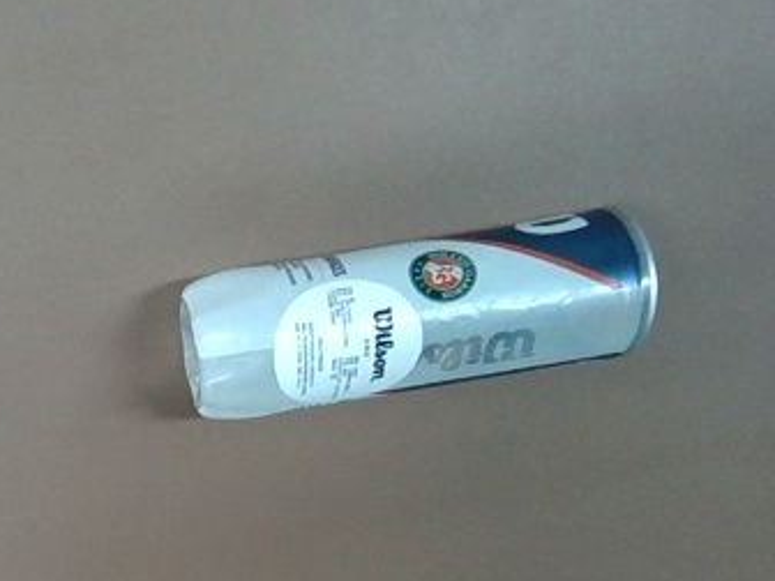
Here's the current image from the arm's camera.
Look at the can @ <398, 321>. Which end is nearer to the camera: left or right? The left end
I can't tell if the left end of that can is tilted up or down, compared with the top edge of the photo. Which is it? Down
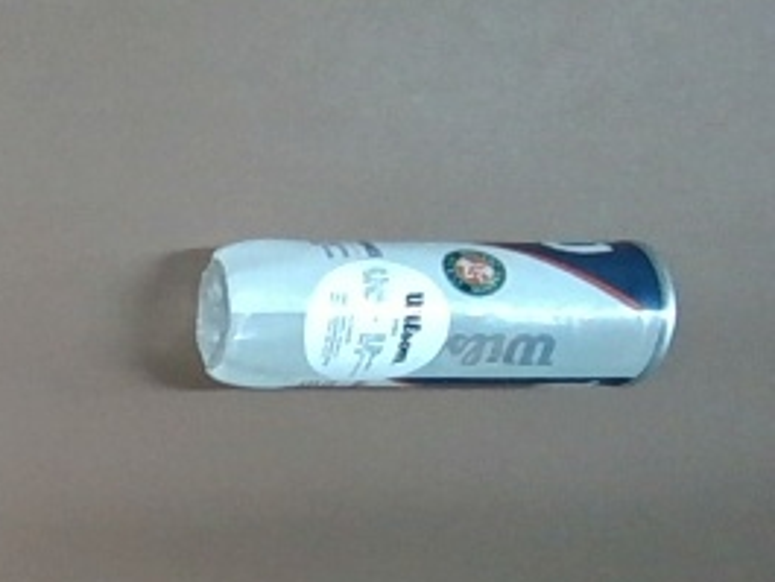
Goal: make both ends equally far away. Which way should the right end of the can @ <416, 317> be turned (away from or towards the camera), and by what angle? Turn it towards the camera by 26 degrees
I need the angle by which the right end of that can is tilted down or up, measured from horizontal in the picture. 0 degrees
